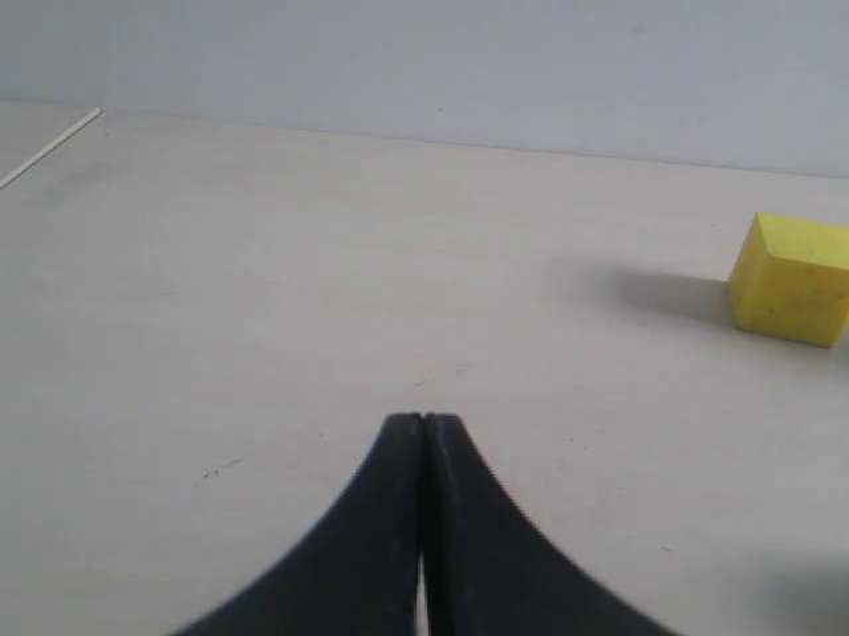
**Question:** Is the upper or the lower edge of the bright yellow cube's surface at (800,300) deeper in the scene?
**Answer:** lower

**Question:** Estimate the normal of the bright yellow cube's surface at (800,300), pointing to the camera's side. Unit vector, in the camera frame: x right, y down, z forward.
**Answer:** [-0.27, 0.57, -0.77]

